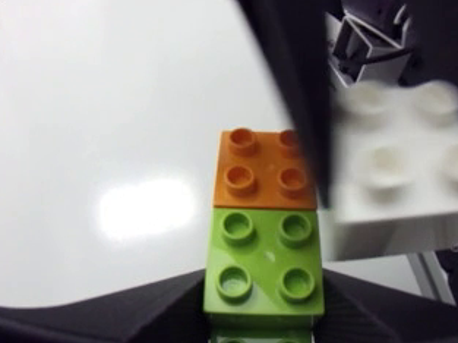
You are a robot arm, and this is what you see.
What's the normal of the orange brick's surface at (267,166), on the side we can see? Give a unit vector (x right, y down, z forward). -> [-0.11, -0.54, -0.84]
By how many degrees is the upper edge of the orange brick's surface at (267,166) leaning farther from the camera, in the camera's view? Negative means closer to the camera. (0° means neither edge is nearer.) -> 33
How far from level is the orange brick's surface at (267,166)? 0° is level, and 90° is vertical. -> 9°
